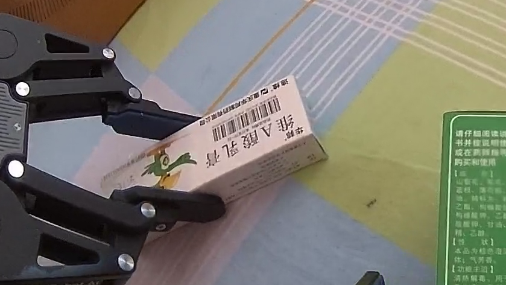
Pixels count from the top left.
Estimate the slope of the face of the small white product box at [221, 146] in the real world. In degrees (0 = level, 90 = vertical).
4 deg
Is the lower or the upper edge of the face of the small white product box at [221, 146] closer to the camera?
the lower edge
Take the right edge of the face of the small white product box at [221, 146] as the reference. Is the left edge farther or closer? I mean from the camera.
farther
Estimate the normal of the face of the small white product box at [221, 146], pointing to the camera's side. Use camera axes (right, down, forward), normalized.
(-0.39, -0.43, -0.82)
